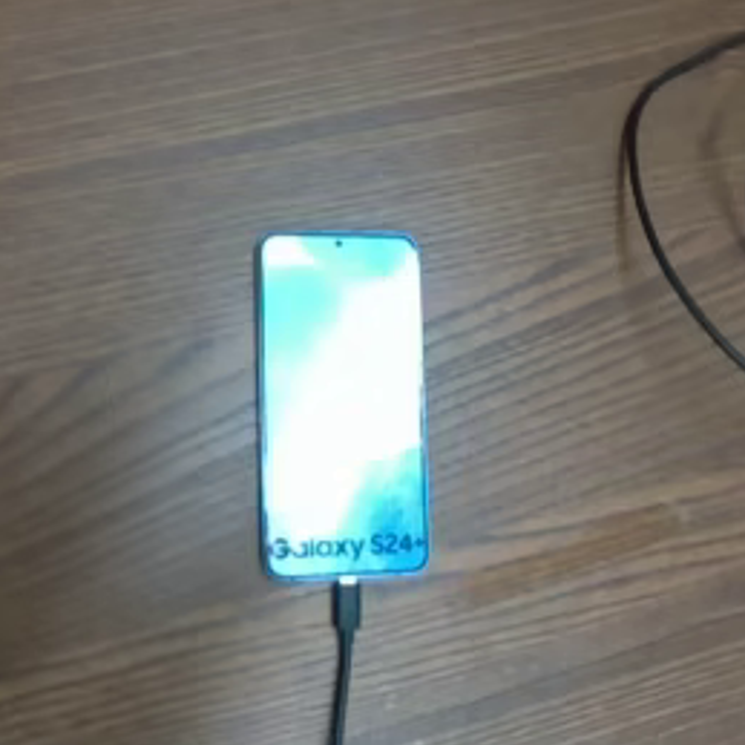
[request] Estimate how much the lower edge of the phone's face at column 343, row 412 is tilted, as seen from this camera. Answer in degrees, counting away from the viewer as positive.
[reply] -5
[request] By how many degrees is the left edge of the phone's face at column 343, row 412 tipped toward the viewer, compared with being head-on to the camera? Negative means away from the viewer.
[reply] 9
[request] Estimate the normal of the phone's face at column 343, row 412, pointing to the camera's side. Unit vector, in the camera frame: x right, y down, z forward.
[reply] [0.18, -0.12, -0.98]
